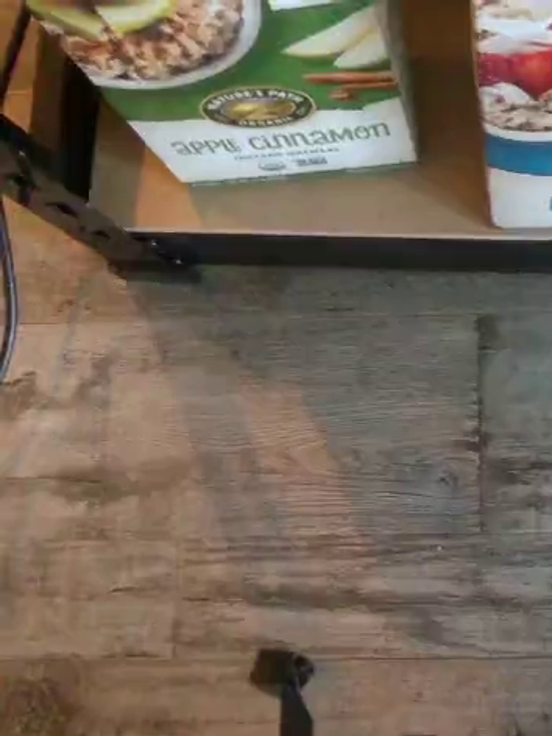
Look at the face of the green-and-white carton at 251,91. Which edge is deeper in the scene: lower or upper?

Lower

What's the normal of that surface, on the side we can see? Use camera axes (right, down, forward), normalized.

[0.05, 0.97, -0.23]

